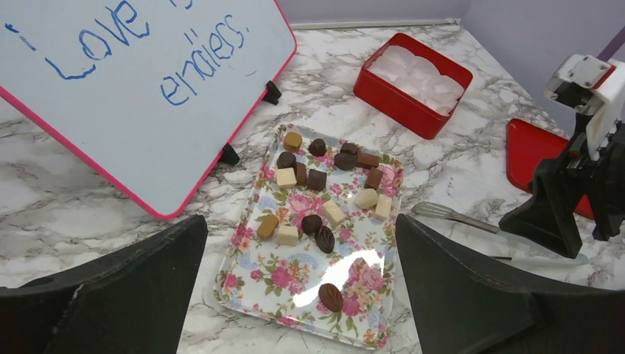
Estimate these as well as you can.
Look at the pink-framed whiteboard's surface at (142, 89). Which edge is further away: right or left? right
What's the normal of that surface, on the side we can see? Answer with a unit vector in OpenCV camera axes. (0.81, -0.05, -0.58)
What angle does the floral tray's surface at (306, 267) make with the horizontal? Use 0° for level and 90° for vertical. 1 degree
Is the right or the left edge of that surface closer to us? left
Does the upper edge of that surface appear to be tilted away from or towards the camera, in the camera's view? away
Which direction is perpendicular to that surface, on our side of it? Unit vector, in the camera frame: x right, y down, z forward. (0.21, -0.54, -0.81)
